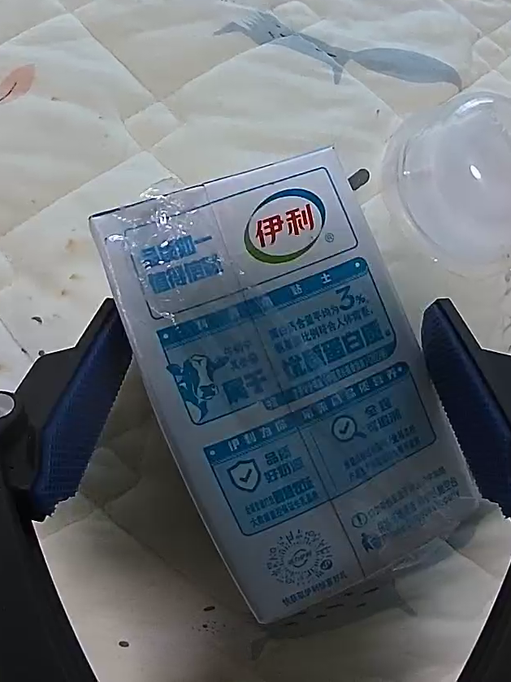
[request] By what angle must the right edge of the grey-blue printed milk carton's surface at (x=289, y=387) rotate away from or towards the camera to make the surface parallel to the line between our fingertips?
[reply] Turn it towards the camera by 11°
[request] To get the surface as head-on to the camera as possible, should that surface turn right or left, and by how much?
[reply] Turn it left by 13°
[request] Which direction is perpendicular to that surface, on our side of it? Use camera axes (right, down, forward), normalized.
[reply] (0.17, -0.04, -0.99)
